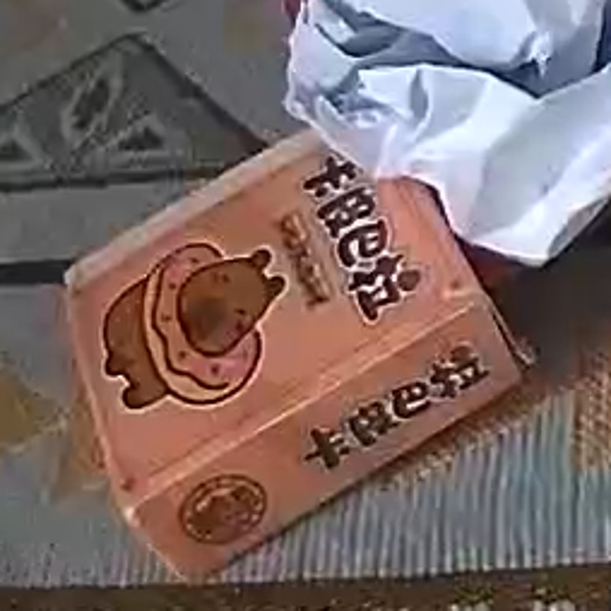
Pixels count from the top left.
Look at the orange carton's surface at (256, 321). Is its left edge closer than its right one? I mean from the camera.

No

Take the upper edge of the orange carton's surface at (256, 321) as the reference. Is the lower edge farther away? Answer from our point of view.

No

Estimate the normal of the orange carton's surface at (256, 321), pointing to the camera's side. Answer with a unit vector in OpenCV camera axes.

[-0.39, -0.60, -0.69]

